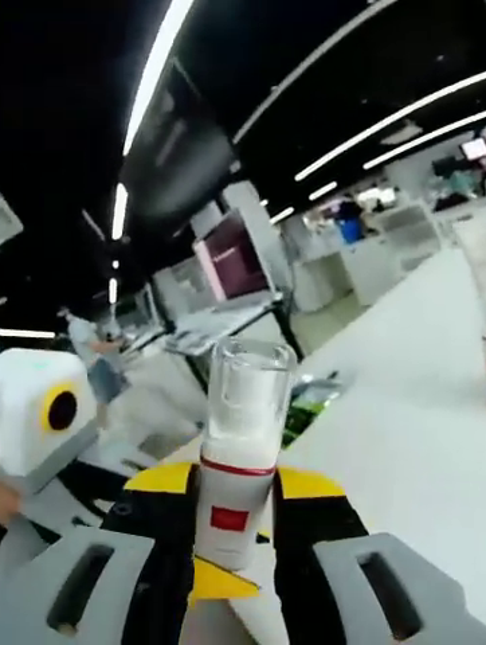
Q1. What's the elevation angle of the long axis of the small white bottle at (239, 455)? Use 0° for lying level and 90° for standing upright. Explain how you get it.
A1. Ends: upper (257, 341); lower (218, 567)
Axis, lower to upper (right, down, forward): (0.14, -0.99, 0.01)
Up: (-0.44, -0.88, -0.16)
Result: 54 degrees

